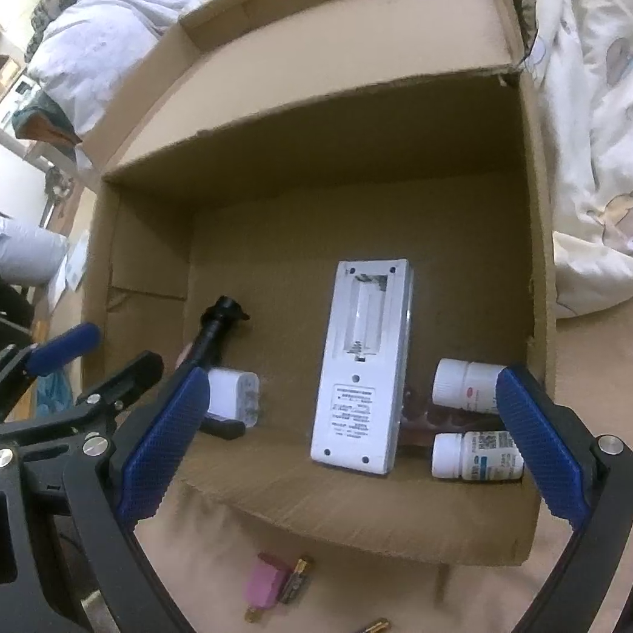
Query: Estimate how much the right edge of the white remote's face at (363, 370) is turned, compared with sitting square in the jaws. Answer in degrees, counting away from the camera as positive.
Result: -23
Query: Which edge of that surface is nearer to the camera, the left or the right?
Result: The right edge
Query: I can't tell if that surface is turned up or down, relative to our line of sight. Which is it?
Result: Up
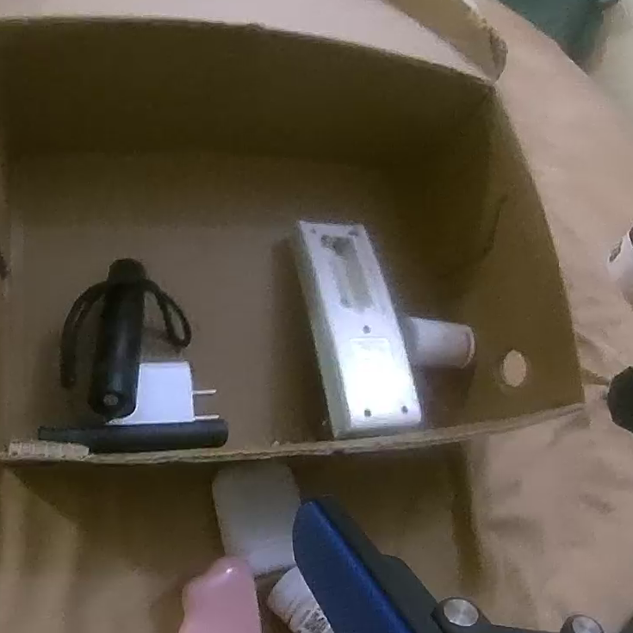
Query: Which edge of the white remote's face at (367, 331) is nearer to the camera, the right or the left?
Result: The left edge
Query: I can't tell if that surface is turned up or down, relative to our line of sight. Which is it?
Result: Up
